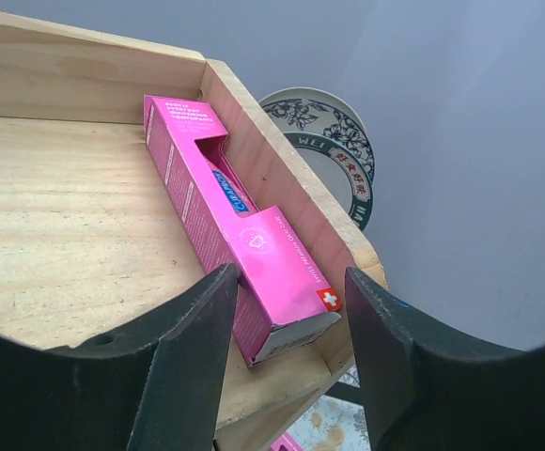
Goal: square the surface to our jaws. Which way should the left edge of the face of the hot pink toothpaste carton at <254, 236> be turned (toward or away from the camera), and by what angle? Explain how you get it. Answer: Normal (right, down, forward): [0.31, -0.69, -0.65]
Line between the fingertips: [1.00, 0.00, -0.06]
Result: turn it 20 degrees away from the camera
